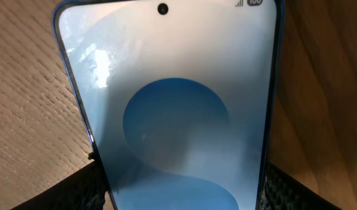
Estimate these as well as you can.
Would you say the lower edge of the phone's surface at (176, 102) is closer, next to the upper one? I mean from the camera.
no
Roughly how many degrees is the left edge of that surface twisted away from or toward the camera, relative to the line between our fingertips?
1 degree away from the camera
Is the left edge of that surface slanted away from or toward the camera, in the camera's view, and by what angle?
3 degrees away from the camera
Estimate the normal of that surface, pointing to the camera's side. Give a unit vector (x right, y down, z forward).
x=-0.04, y=0.35, z=-0.93
